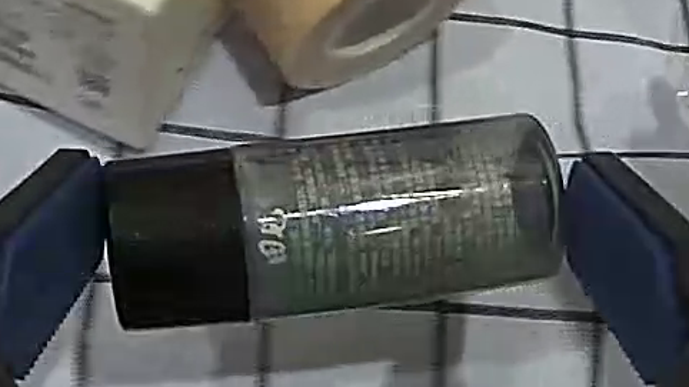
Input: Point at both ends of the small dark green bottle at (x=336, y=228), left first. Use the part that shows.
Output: (x=109, y=255) and (x=562, y=192)
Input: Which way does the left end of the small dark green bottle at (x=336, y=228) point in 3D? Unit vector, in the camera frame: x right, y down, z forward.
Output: x=-0.99, y=0.14, z=-0.10
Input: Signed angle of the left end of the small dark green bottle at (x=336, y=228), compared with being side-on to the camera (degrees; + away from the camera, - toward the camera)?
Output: -5
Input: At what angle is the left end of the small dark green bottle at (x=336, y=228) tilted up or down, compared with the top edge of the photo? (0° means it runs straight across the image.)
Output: down by 8 deg
